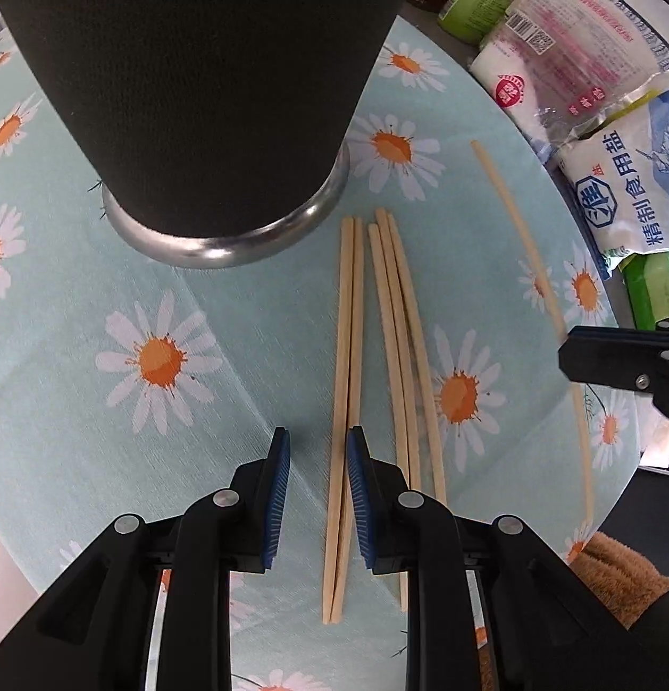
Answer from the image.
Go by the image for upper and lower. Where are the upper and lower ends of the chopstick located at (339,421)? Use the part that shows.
(347,217) and (325,623)
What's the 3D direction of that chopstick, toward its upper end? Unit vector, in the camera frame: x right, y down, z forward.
[0.05, -0.99, 0.11]
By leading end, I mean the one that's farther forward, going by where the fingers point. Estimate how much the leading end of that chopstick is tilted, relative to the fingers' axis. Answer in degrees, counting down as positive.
-70
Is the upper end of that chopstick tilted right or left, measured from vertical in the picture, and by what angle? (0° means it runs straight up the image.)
Right by 3 degrees.
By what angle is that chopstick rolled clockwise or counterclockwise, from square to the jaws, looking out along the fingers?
Clockwise by 3 degrees.
